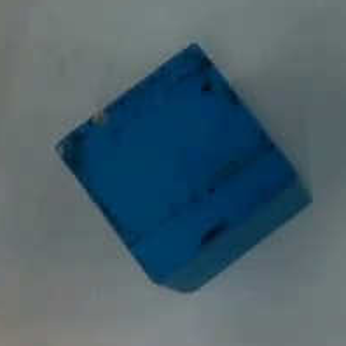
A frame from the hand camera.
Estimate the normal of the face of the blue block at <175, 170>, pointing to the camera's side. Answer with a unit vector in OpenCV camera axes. [-0.19, -0.19, -0.96]
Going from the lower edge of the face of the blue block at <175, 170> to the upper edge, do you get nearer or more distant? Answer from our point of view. More distant.
